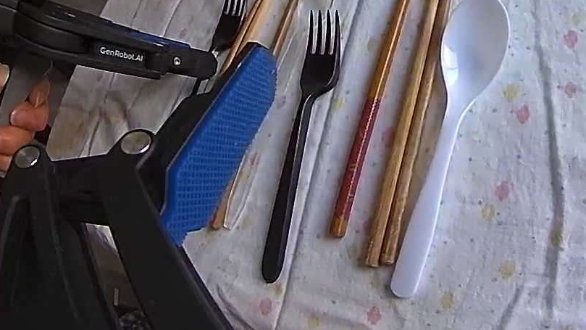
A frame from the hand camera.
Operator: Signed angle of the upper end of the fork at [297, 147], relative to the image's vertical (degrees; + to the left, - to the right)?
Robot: -14
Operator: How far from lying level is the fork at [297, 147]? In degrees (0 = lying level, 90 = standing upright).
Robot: 1°.
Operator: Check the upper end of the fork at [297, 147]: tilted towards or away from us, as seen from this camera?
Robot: Away.
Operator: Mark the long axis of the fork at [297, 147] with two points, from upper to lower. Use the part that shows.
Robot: [334, 10] and [267, 282]
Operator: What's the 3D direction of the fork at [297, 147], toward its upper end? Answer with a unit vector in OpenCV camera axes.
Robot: [0.26, -0.96, 0.12]
